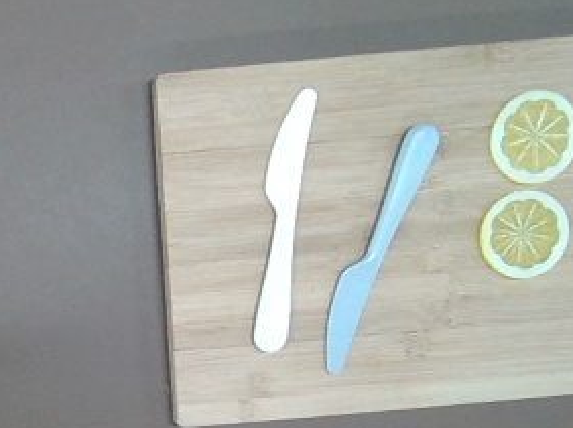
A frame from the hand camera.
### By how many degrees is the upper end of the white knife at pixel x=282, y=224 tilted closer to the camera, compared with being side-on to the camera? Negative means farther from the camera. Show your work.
Ends: upper x=295, y=88; lower x=270, y=352
Axis, lower to upper (right, down, forward): (0.06, -1.00, 0.07)
Result: -3

